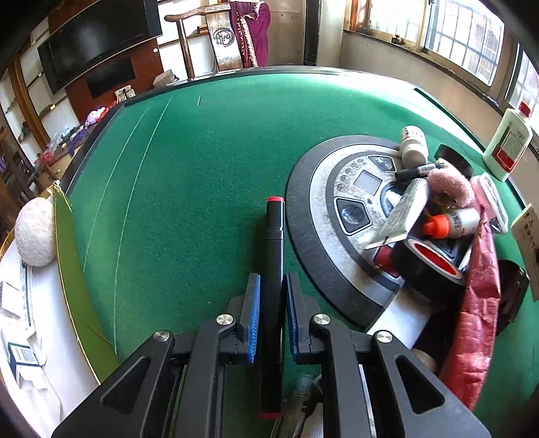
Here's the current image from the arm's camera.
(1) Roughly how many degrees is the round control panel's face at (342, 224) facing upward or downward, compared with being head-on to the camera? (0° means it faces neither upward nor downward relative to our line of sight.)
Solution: 33° up
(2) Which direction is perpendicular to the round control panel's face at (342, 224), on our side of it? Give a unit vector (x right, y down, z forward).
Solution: x=-0.02, y=-0.55, z=-0.83
